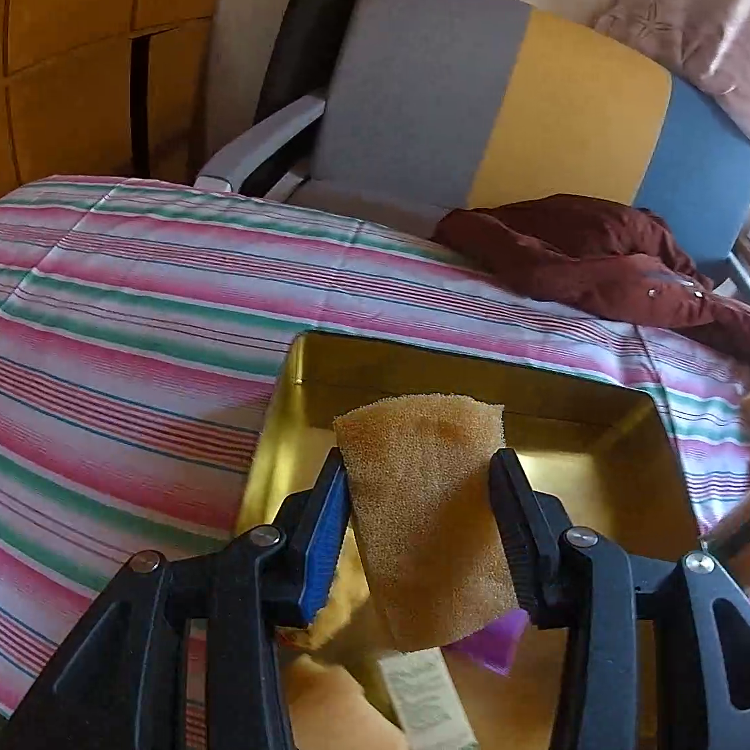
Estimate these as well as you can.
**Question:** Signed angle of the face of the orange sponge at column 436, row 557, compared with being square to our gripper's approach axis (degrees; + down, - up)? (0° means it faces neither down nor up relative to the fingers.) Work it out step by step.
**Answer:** Normal (right, down, forward): (0.10, -0.16, -0.98)
Fingers: (0.10, -0.33, 0.94)
Result: -29

